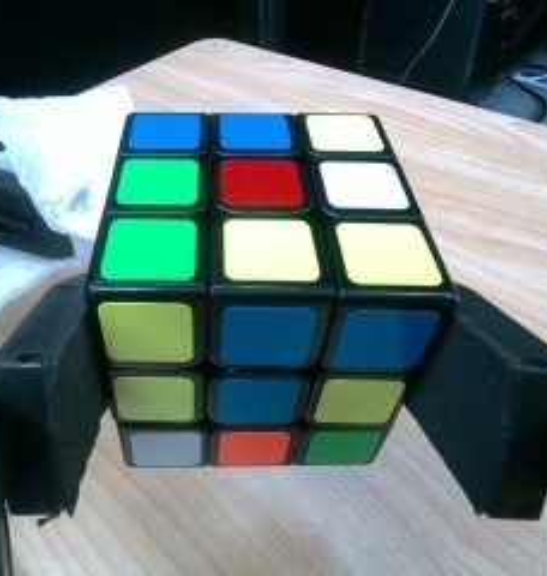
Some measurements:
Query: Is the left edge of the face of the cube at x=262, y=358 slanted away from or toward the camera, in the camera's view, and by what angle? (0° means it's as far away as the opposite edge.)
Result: 8 degrees toward the camera.
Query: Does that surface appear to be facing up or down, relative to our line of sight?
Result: Down.
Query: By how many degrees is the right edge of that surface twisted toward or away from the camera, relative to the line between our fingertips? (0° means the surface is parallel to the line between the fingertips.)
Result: 0 degrees.
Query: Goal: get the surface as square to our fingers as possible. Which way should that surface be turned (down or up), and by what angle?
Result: Turn it 25 degrees up.
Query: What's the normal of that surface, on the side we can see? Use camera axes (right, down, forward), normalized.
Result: [0.11, 0.68, -0.73]
